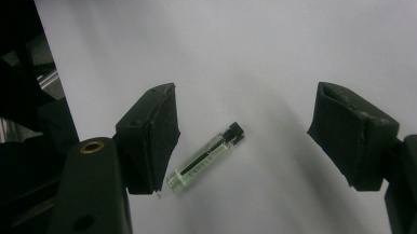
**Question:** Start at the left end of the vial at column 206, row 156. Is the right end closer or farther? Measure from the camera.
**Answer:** Closer.

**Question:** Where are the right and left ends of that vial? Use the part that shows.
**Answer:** column 240, row 127 and column 170, row 187

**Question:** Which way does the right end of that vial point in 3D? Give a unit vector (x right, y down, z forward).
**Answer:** [0.76, -0.65, -0.09]

